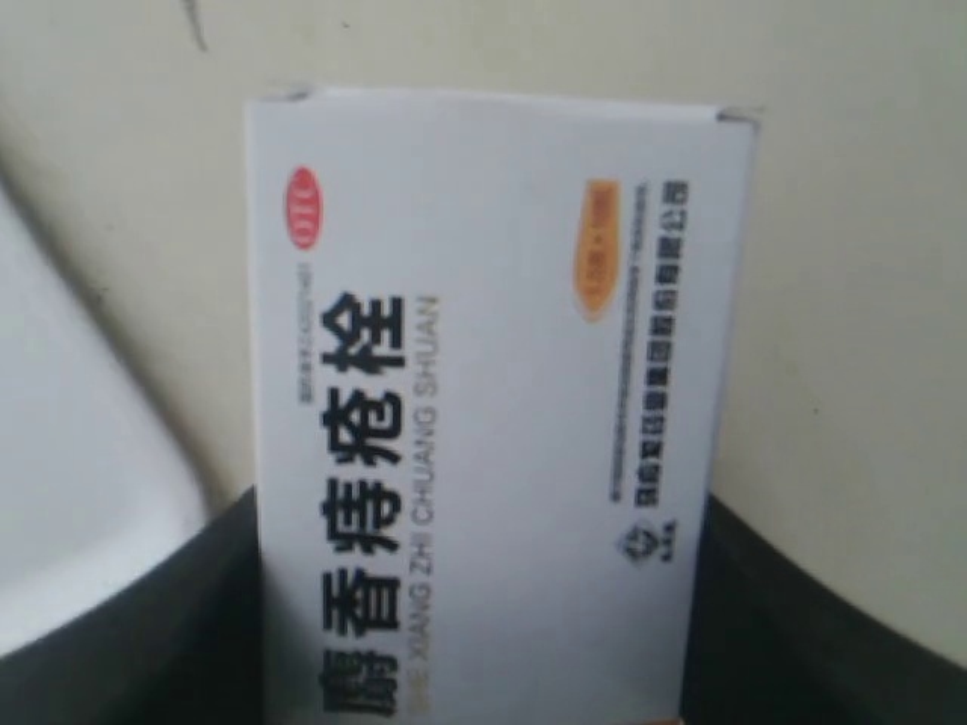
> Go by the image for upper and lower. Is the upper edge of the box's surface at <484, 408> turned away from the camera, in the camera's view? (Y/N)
N
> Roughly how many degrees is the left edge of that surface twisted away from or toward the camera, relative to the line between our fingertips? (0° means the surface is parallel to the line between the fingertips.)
Toward by 1°
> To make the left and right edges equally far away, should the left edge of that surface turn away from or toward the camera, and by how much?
Turn it away from the camera by 1°
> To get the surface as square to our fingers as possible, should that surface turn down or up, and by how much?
Turn it down by 5°
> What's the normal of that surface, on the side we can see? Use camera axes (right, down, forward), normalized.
(0.02, 0.31, -0.95)
